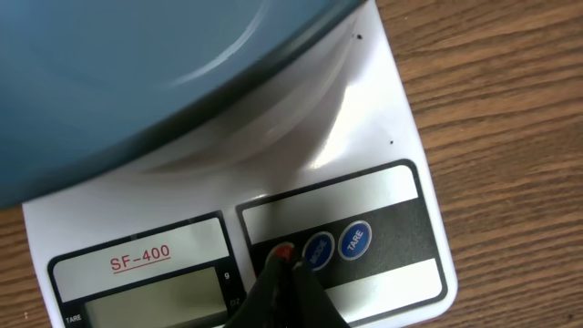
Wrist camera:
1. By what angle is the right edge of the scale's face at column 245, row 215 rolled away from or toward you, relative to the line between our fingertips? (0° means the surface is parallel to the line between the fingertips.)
away from me by 1 deg
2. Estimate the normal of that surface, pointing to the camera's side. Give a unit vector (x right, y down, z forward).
x=0.01, y=0.01, z=-1.00
